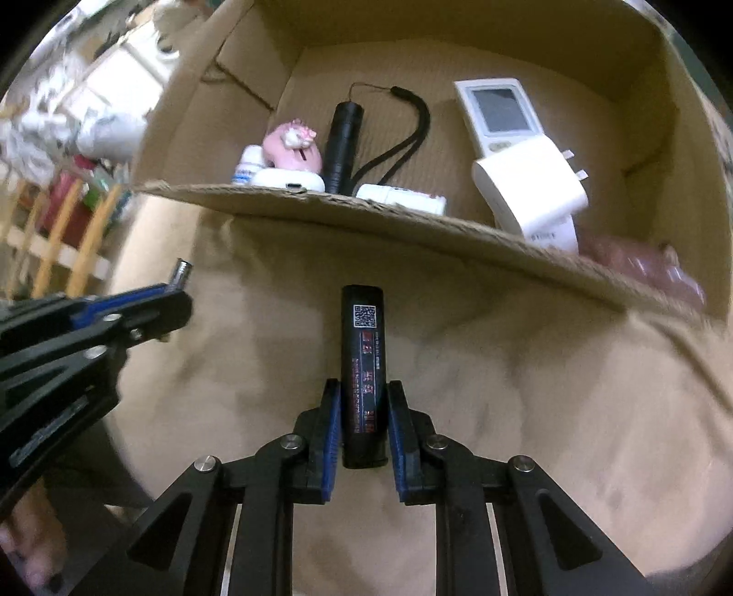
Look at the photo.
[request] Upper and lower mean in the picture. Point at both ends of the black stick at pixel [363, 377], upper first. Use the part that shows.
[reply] [361, 284] and [364, 469]
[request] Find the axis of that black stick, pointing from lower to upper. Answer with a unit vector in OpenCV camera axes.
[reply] x=-0.02, y=-0.95, z=0.32
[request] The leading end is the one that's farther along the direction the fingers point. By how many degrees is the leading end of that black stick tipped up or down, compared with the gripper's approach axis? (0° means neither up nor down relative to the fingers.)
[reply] Up by 61°
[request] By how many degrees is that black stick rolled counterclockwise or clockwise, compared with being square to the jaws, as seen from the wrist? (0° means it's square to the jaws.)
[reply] Counterclockwise by 1°
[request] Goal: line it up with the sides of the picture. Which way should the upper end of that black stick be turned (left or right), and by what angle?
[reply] Turn it right by 1°
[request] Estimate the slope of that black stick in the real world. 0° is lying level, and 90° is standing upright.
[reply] 3°
